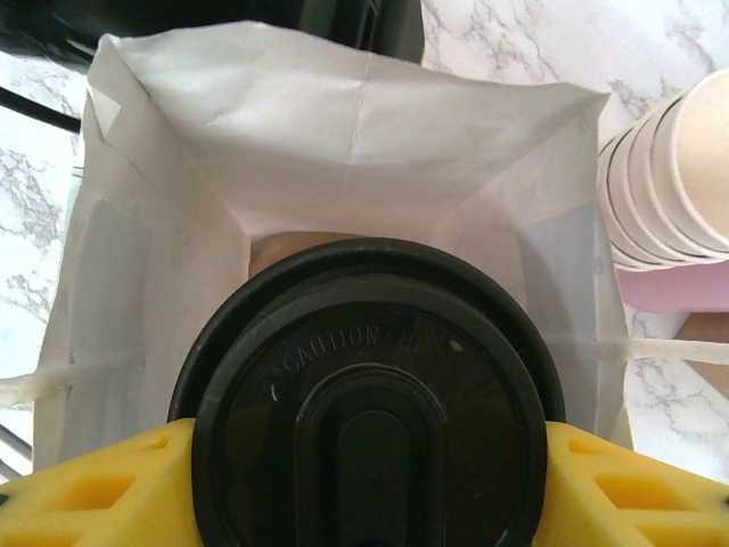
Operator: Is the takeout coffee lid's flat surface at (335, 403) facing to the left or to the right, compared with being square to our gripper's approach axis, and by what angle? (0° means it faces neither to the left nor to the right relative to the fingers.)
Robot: 1° right
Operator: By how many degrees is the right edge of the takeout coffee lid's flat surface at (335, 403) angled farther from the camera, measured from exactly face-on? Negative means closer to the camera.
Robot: -4
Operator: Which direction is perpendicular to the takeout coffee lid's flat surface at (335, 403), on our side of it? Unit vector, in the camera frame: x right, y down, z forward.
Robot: (0.00, -0.11, -0.99)
